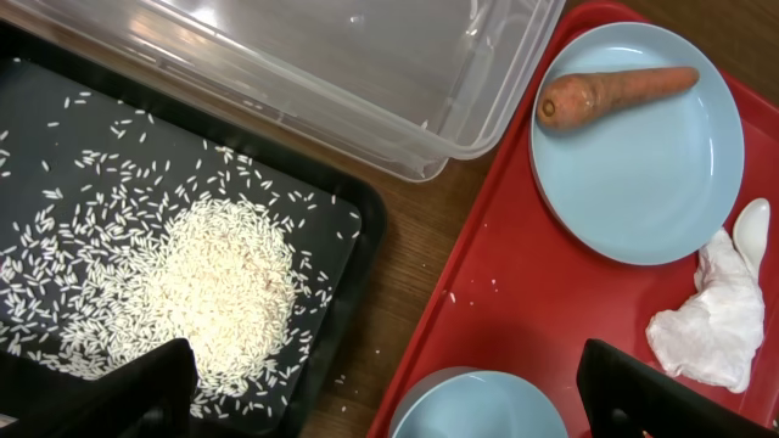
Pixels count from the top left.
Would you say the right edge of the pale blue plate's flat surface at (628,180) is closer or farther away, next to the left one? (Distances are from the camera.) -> farther away
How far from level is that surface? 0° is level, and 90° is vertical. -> 1 degree
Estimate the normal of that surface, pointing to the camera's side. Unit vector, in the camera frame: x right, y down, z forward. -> [0.18, -0.04, -0.98]
